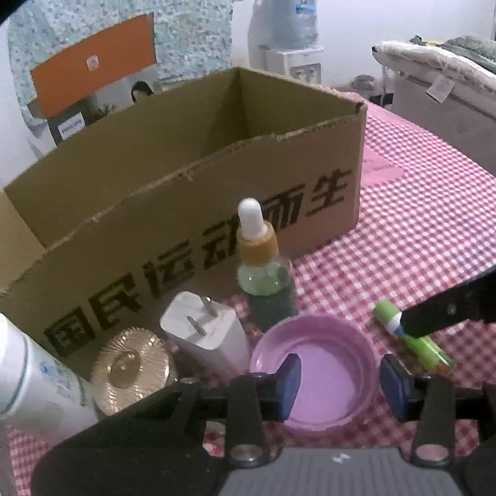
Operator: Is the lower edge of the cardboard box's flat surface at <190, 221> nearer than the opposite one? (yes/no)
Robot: No
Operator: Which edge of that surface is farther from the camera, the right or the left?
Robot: The right edge
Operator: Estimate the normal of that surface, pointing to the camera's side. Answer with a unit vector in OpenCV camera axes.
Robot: (0.45, 0.58, -0.68)
